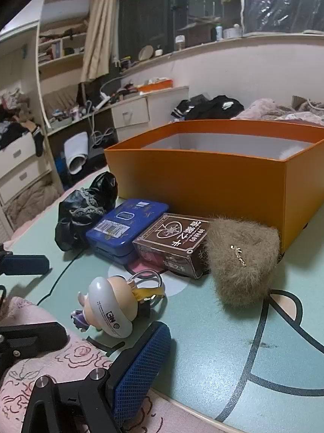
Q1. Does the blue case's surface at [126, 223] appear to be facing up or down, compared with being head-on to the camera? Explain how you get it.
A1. Normal (right, down, forward): x=-0.26, y=-0.84, z=-0.48
Result: Up.

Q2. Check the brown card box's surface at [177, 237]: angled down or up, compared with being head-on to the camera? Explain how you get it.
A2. Normal (right, down, forward): x=-0.32, y=-0.83, z=-0.45
Result: Up.

